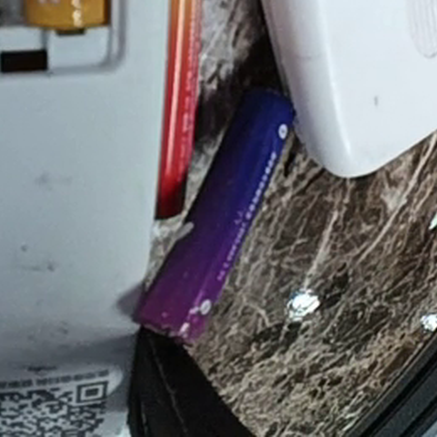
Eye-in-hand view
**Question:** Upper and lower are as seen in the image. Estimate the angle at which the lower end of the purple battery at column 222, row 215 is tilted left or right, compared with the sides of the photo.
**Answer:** Left by 24°.

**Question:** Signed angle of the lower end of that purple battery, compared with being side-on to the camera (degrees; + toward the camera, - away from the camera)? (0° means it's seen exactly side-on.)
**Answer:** 19

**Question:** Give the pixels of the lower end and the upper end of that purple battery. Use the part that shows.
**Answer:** column 163, row 334 and column 273, row 92

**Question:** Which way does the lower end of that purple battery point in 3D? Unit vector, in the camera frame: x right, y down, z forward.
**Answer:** [-0.39, 0.87, -0.30]

